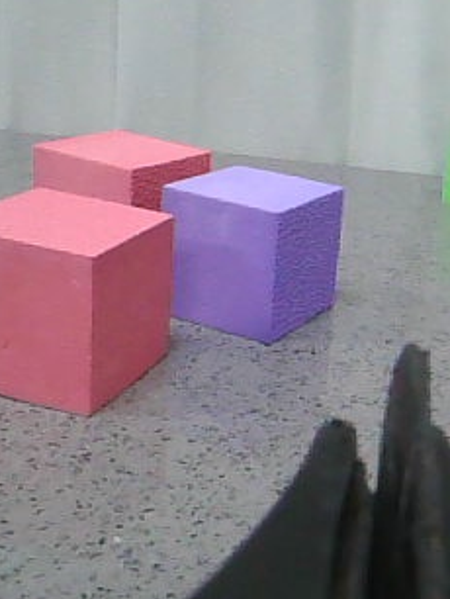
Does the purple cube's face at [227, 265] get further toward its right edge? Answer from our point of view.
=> No.
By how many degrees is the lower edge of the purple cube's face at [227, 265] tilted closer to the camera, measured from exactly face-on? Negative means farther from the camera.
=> -18
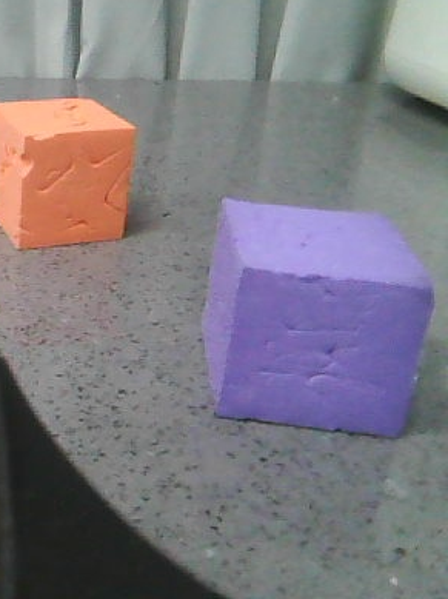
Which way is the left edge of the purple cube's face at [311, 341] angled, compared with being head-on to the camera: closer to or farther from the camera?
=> Closer.
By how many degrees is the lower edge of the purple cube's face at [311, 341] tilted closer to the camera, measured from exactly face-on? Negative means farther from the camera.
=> -32
